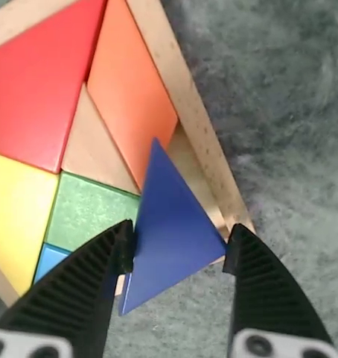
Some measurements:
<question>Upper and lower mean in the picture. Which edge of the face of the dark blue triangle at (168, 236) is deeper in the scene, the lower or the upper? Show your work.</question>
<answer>Normal (right, down, forward): x=-0.03, y=0.32, z=-0.95
Result: lower</answer>
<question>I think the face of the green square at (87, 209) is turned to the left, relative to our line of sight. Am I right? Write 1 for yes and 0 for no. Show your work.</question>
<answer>Normal (right, down, forward): x=-0.14, y=0.41, z=-0.90
Result: 1</answer>
